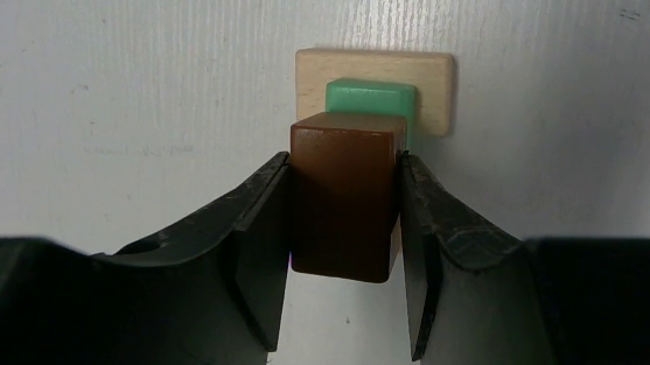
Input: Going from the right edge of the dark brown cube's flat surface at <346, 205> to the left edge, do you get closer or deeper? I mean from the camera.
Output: deeper
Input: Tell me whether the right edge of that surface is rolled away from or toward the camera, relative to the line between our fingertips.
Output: toward
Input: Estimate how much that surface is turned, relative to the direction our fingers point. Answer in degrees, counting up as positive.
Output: 44
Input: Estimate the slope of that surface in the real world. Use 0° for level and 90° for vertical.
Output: 7 degrees
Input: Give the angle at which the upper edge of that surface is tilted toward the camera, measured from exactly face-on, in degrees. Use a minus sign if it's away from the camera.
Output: 18
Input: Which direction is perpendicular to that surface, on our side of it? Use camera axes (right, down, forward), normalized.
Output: (-0.24, 0.25, -0.94)
